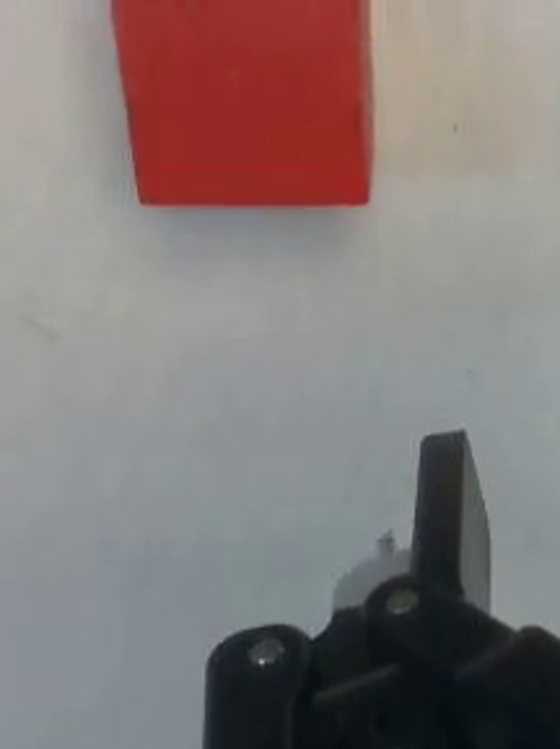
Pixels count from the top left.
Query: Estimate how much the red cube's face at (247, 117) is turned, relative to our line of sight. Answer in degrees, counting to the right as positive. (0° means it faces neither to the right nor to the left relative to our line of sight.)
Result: -5
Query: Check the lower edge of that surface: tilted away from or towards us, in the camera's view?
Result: away
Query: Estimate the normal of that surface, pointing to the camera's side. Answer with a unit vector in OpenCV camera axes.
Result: x=-0.07, y=0.46, z=-0.89
